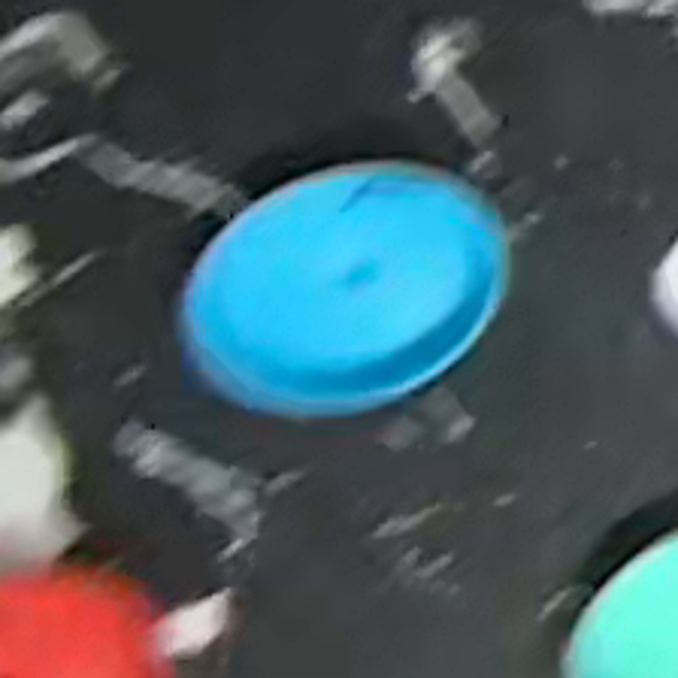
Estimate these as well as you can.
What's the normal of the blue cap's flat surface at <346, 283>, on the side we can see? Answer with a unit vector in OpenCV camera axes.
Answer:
[-0.12, 0.14, -0.98]
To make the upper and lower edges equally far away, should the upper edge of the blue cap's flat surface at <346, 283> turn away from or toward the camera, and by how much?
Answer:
turn it away from the camera by 7°
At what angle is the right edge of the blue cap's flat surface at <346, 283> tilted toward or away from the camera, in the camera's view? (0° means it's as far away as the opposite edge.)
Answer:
toward by 7°
